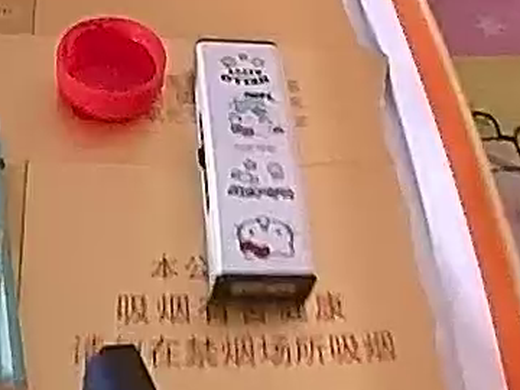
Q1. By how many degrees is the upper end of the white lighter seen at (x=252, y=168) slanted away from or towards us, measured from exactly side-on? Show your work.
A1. Ends: upper (x=236, y=34); lower (x=263, y=302)
Axis, lower to upper (right, down, forward): x=-0.08, y=-0.80, z=0.59
Result: away by 39°

